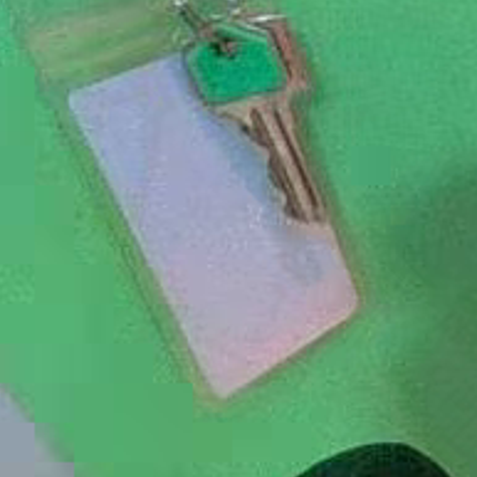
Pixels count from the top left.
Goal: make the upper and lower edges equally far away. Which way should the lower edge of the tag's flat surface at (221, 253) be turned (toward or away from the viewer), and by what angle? turn it toward the viewer by 10°
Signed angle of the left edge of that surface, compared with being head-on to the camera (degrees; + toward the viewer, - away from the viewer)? 26
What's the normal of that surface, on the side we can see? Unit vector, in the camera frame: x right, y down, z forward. [0.44, 0.15, -0.88]
